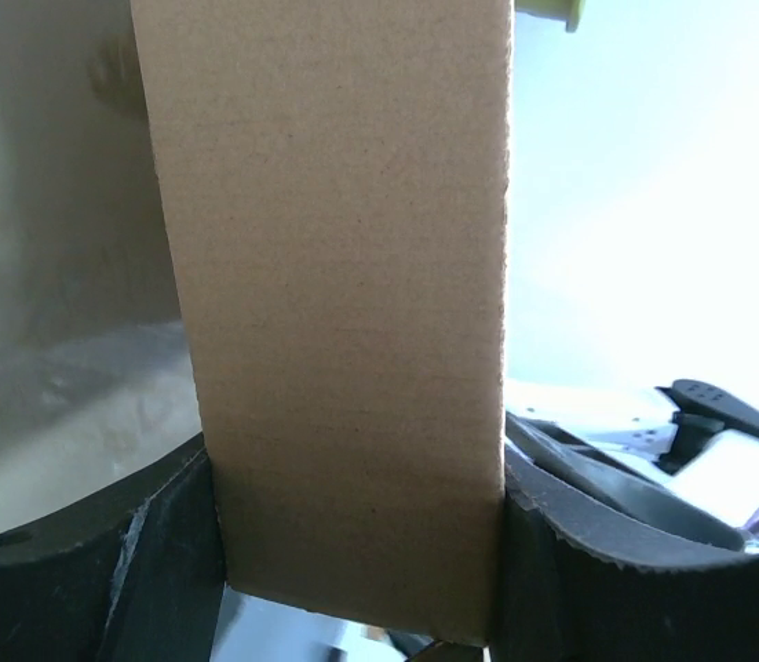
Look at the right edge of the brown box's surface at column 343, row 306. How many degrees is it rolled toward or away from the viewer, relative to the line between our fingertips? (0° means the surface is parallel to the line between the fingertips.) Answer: toward the viewer by 14°
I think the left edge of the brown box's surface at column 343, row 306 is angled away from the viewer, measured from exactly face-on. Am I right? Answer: yes
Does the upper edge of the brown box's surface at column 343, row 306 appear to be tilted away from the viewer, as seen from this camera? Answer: no
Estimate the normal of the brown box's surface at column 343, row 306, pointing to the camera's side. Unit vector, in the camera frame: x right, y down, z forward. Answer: (-0.23, 0.27, -0.93)
